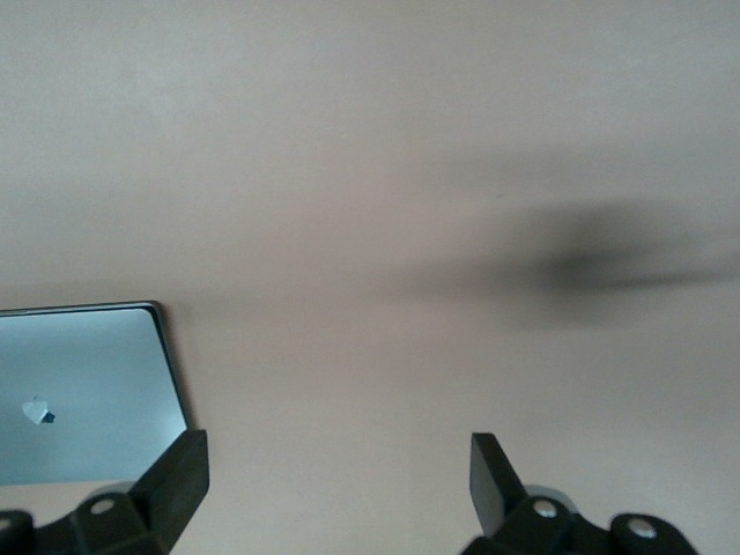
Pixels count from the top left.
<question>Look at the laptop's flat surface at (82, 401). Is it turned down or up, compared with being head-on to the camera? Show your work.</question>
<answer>Normal (right, down, forward): x=-0.02, y=0.35, z=-0.94
Result: down</answer>
